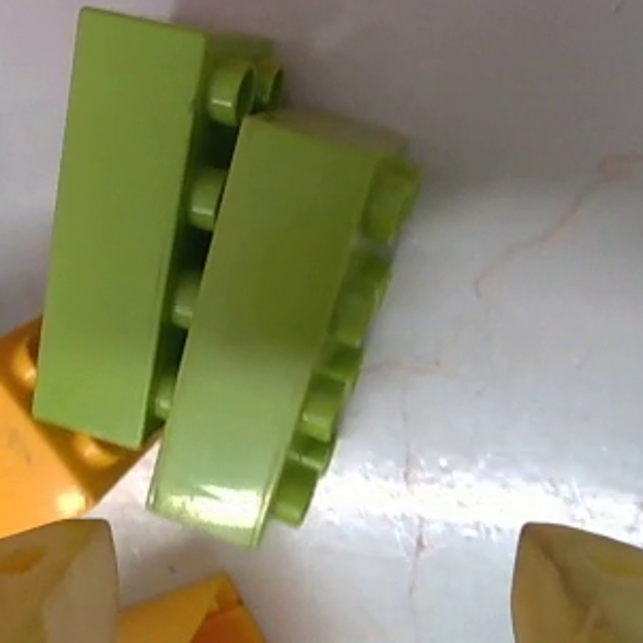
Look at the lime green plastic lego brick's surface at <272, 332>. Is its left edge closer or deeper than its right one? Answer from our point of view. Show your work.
Normal (right, down, forward): (-0.20, 0.28, -0.94)
Result: Deeper
